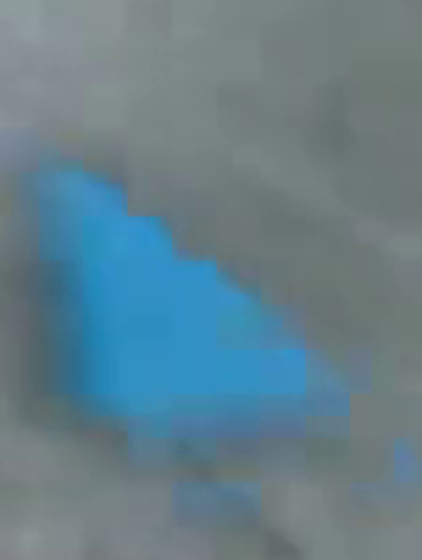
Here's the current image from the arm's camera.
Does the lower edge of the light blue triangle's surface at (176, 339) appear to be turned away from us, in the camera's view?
yes
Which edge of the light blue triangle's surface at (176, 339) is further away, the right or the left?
right
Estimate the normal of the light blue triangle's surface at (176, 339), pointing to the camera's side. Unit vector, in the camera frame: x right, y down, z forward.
x=0.38, y=0.24, z=-0.89
